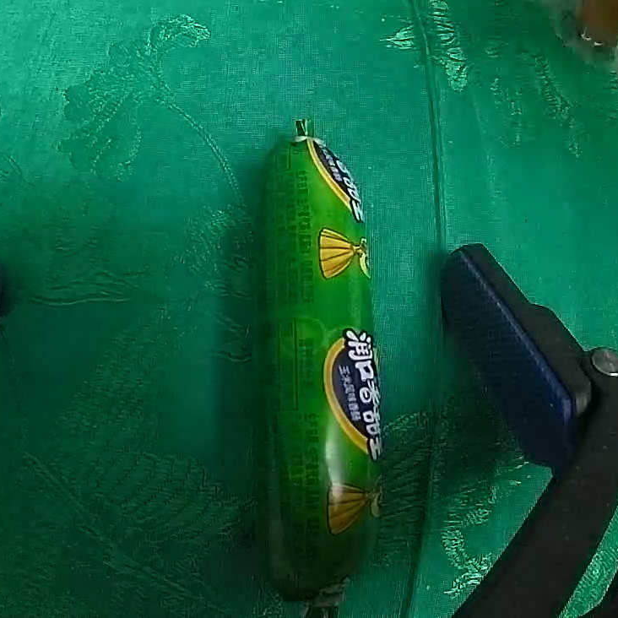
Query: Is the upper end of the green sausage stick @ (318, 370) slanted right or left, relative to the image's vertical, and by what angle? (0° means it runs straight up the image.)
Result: 0 degrees
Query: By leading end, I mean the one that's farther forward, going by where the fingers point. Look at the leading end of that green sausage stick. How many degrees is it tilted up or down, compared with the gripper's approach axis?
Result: 41 degrees up
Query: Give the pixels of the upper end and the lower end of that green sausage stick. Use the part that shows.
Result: (310, 120) and (310, 612)
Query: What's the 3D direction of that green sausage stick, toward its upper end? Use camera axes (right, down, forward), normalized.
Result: [-0.03, -0.98, 0.18]
